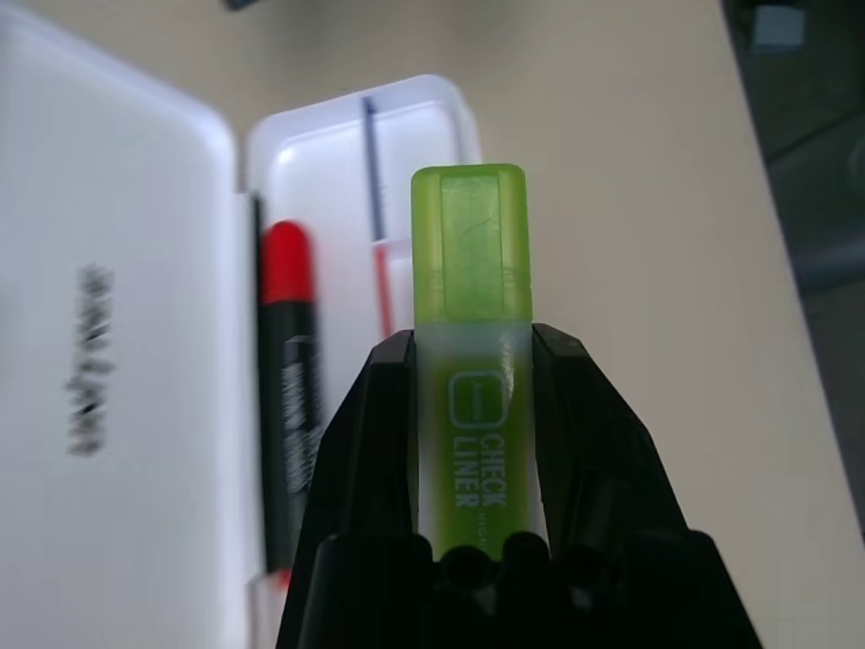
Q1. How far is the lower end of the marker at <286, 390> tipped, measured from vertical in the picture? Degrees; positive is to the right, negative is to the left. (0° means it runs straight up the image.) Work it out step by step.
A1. Ends: lower <287, 571>; upper <287, 222>
Result: 0

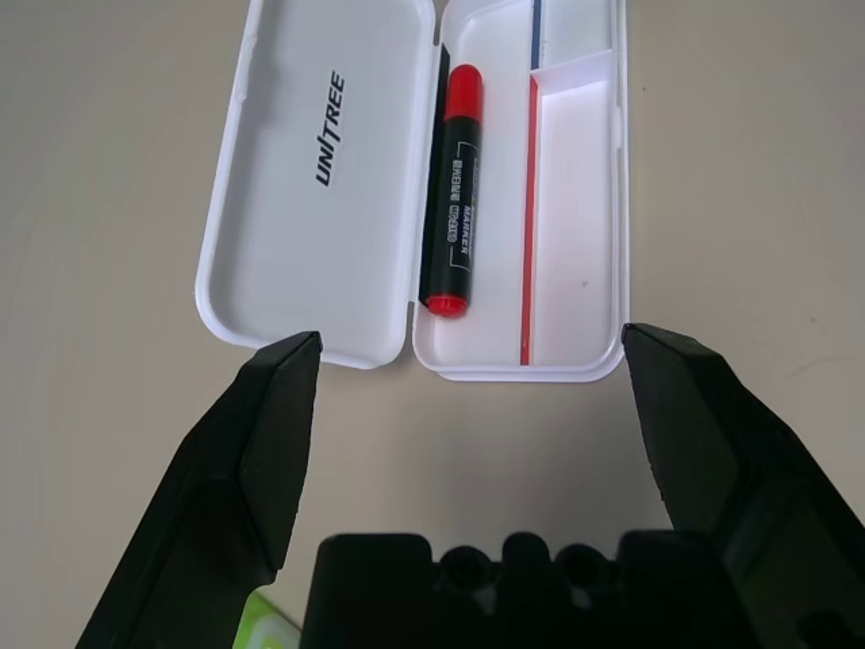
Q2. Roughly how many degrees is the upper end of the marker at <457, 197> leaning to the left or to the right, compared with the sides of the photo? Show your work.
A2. Ends: upper <471, 65>; lower <445, 317>
Result: Right by 6°

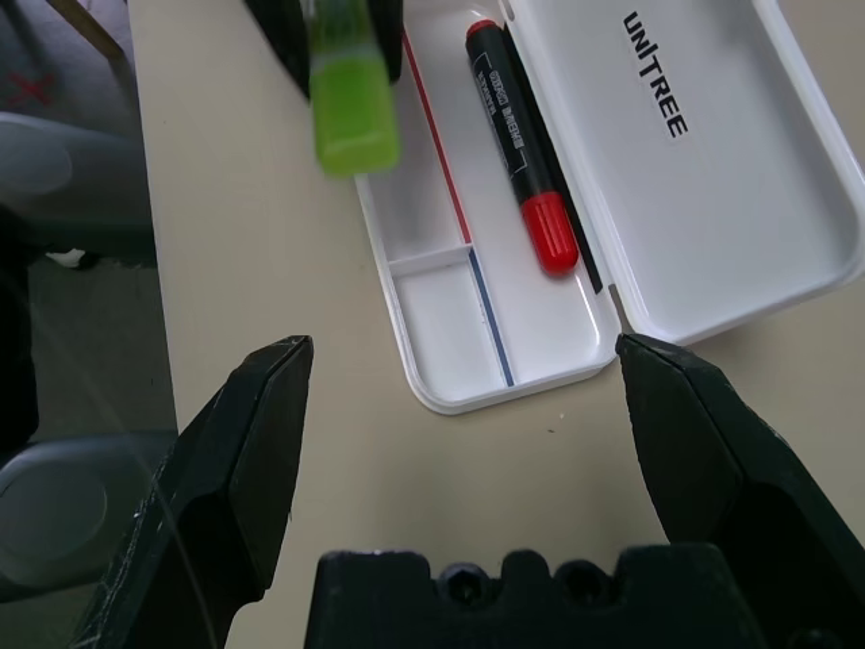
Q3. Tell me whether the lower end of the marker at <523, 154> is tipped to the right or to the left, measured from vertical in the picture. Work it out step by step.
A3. Ends: lower <565, 274>; upper <476, 23>
Result: Right

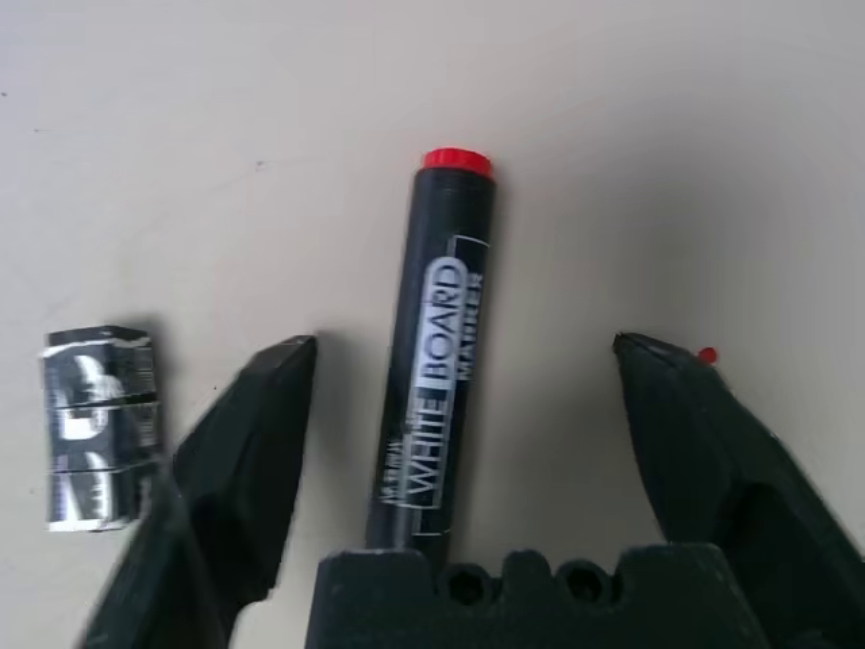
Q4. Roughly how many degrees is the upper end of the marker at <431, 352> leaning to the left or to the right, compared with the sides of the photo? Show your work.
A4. Ends: upper <459, 149>; lower <402, 563>
Result: Right by 8°

